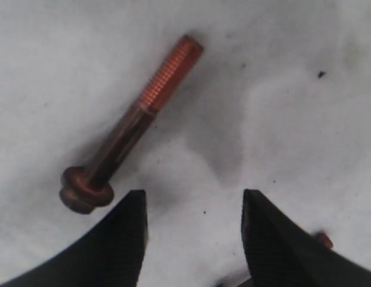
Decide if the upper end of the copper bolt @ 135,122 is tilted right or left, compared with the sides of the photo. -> Right
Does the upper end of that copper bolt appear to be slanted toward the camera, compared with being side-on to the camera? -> Yes
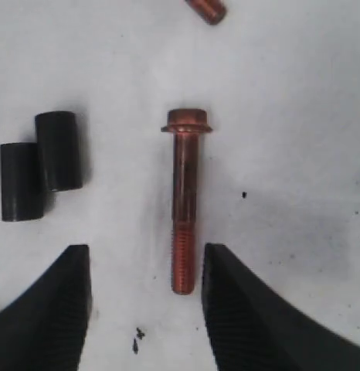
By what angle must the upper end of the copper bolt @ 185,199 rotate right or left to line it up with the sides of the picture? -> Turn it left by 1 degree
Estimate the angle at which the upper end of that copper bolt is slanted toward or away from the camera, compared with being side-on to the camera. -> Toward by 3 degrees
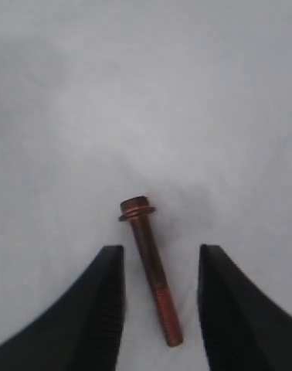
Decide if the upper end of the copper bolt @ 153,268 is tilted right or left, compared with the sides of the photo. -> Left
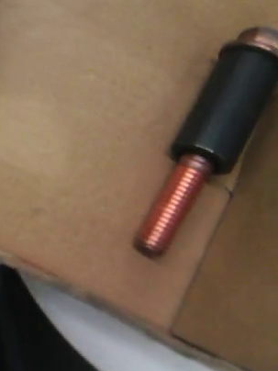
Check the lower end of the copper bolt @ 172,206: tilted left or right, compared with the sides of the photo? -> Left
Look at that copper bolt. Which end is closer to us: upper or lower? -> Lower
